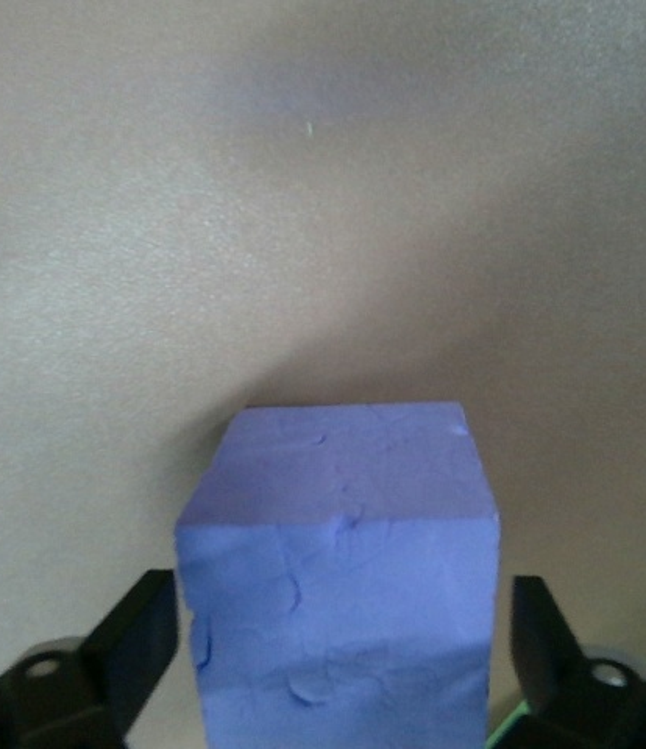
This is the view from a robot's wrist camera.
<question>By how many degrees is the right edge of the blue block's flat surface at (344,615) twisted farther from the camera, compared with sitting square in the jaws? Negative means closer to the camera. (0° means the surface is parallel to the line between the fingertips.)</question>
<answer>1</answer>
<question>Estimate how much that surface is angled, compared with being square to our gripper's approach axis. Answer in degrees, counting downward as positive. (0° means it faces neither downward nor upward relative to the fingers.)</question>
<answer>12</answer>
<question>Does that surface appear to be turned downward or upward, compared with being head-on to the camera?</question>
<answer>Downward</answer>
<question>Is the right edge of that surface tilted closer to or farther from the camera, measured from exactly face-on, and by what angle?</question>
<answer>Closer to the camera by 2 degrees</answer>
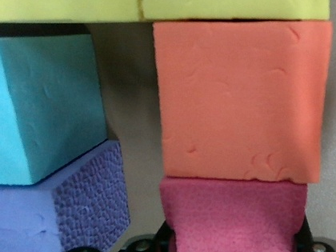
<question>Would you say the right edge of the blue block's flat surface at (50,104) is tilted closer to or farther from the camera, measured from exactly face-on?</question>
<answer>Farther from the camera</answer>
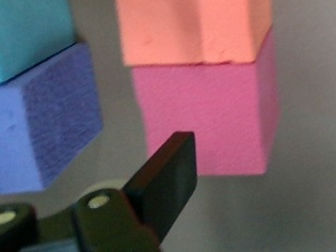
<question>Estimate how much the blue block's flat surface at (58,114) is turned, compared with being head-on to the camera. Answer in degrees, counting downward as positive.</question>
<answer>5</answer>
